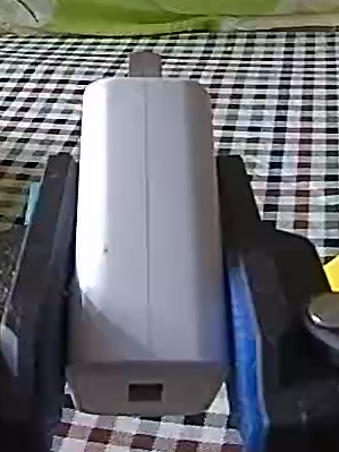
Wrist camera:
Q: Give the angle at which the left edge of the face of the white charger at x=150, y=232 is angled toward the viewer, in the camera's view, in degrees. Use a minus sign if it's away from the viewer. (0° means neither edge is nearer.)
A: 3
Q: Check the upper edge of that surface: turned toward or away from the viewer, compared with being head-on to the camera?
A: Away.
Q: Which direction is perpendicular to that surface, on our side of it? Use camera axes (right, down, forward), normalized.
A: x=0.08, y=-0.42, z=-0.91
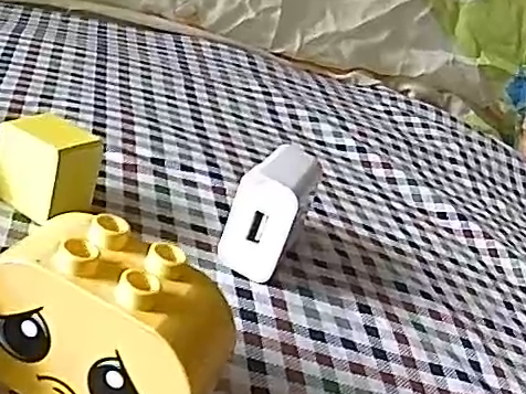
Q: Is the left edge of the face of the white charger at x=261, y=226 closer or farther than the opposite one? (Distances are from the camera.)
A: Farther.
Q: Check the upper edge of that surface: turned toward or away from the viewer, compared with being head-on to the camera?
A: Toward.
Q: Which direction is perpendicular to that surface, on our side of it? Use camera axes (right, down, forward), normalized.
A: x=-0.30, y=0.25, z=-0.92
